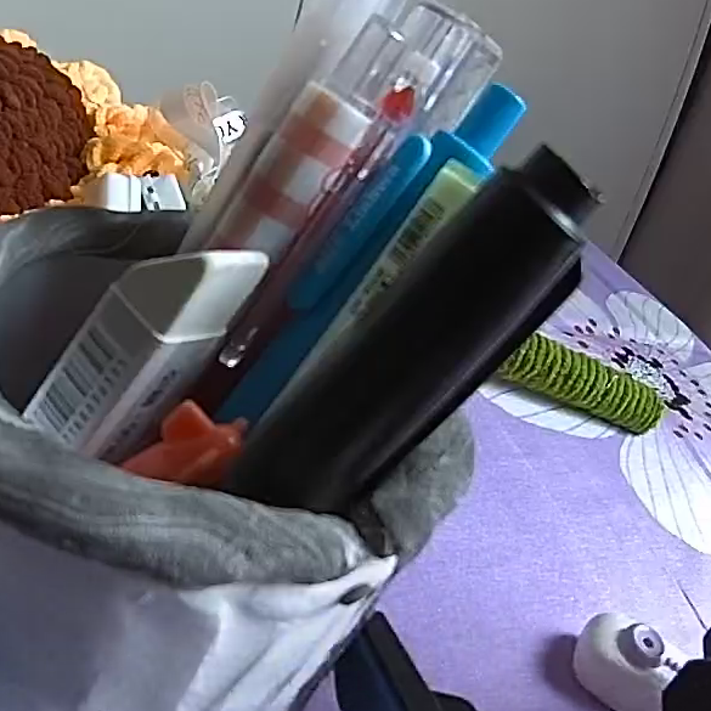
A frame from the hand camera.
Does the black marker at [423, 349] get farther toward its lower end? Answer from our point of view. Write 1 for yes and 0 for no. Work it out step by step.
Ends: lower [260, 519]; upper [578, 175]
Axis, upper to lower (right, down, forward): x=-0.66, y=0.72, z=0.23
Result: 1
